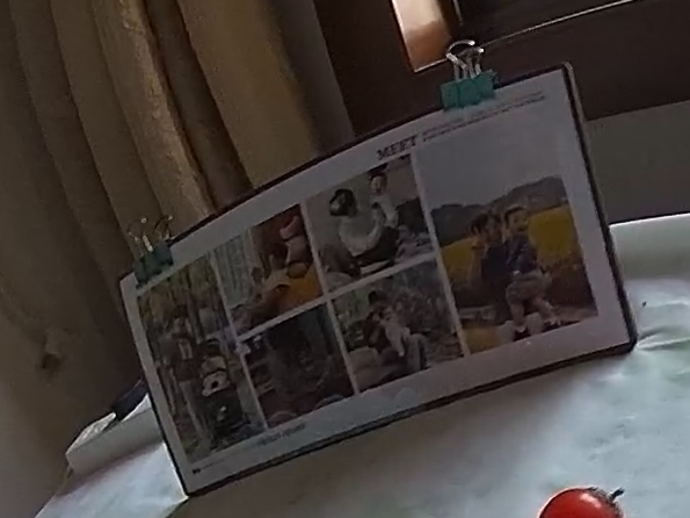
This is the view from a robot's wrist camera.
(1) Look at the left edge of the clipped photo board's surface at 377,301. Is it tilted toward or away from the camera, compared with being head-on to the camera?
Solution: away from the camera
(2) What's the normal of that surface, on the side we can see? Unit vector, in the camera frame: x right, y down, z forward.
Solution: (-0.45, 0.05, -0.89)
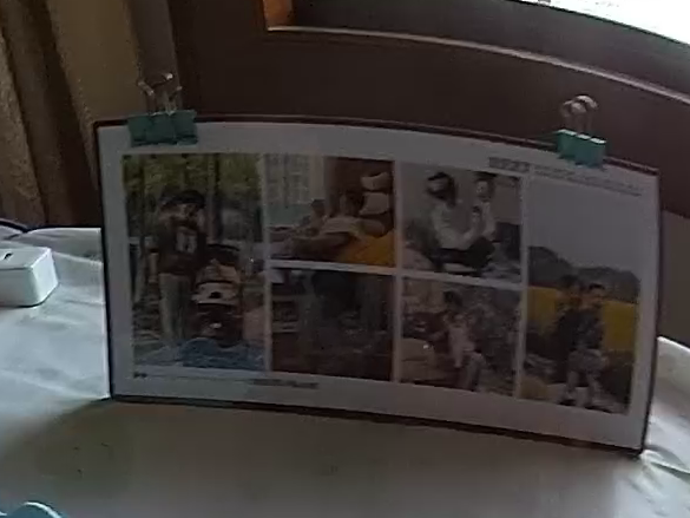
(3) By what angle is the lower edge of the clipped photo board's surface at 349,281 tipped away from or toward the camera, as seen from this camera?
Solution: away from the camera by 3°
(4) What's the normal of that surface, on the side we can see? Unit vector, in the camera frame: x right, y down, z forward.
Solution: (0.07, 0.03, -1.00)
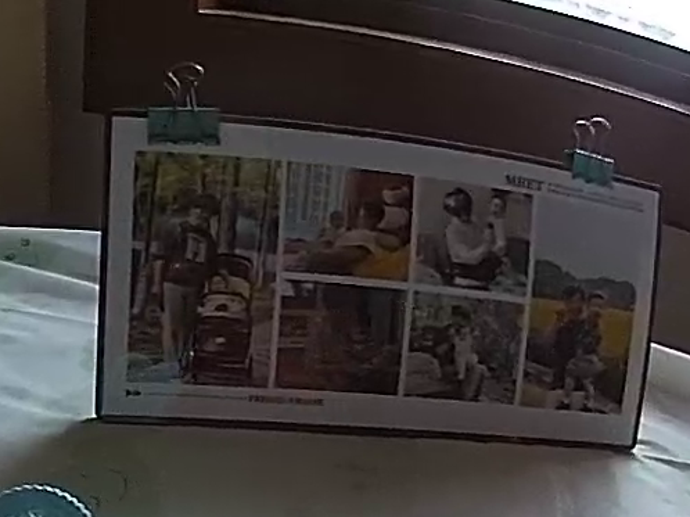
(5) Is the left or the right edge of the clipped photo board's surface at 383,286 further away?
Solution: the right edge
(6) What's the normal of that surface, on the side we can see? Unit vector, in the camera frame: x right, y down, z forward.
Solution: (0.27, 0.03, -0.96)
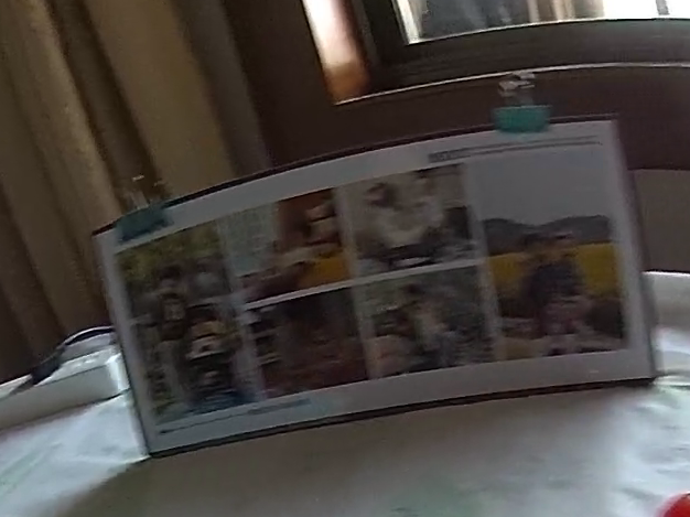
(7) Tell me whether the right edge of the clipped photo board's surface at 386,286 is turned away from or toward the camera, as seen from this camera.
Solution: toward the camera
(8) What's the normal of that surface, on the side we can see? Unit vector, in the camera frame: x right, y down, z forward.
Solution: (-0.21, -0.04, -0.98)
